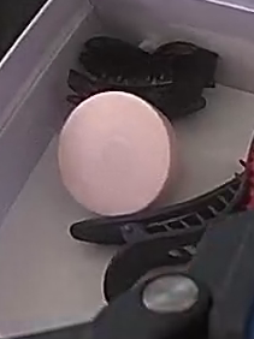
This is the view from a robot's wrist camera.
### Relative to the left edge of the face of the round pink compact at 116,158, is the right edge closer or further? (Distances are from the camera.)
Closer

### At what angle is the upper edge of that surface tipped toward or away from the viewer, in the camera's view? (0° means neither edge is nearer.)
Away from the viewer by 7°

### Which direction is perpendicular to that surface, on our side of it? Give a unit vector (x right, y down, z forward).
(-0.35, -0.11, -0.93)

